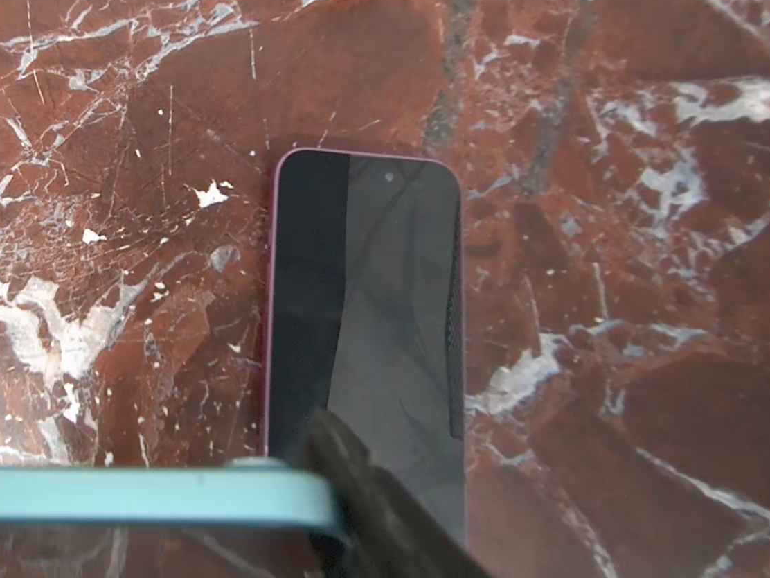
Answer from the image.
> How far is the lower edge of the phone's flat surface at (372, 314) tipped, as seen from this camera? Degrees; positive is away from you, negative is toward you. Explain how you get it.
Normal (right, down, forward): x=0.50, y=0.07, z=-0.87
Result: 7
